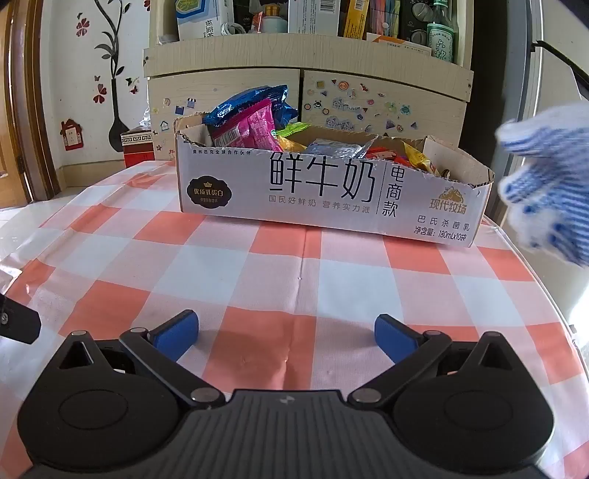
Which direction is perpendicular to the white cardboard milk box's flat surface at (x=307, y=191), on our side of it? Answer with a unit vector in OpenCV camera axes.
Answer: [-0.09, 0.55, -0.83]
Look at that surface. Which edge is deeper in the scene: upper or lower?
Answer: The lower edge.
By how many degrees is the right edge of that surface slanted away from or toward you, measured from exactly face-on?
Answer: Toward me by 3 deg.
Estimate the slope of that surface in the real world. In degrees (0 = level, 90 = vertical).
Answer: 90 deg.
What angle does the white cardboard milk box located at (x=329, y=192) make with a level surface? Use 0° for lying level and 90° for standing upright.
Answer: 2 deg.
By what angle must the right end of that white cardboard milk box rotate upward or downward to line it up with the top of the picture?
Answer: Turn it upward by 8 deg.
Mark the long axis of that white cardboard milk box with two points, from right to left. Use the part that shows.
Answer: (x=487, y=222) and (x=168, y=177)
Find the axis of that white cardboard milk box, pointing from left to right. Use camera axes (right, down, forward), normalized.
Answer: [0.99, 0.13, -0.04]
